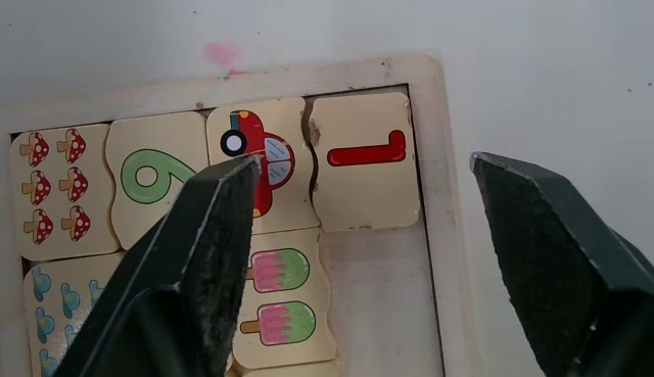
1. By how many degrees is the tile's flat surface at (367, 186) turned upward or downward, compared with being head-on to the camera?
downward by 4 degrees
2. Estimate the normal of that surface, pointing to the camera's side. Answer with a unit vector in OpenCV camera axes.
[-0.04, 0.07, -1.00]
